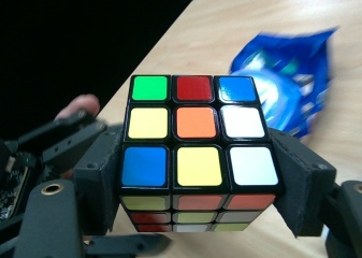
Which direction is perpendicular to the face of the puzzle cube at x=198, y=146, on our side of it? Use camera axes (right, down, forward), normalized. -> x=0.06, y=-0.56, z=-0.83
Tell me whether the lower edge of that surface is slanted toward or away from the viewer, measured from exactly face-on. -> Toward the viewer
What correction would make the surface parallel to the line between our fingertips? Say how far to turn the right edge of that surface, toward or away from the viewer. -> Turn it 1 degree toward the viewer
